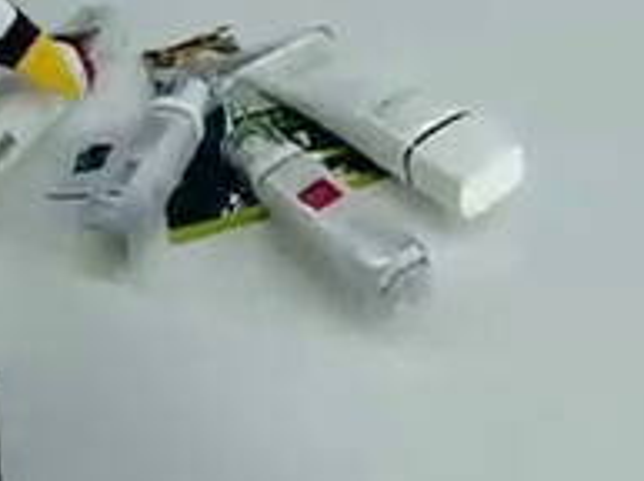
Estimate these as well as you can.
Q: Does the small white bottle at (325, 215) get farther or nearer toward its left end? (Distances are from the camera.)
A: Farther
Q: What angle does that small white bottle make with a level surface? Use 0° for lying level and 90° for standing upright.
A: 3°
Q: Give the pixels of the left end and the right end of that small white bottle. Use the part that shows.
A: (233, 133) and (420, 294)
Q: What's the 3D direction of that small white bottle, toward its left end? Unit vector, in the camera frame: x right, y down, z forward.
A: x=-0.59, y=-0.53, z=0.61
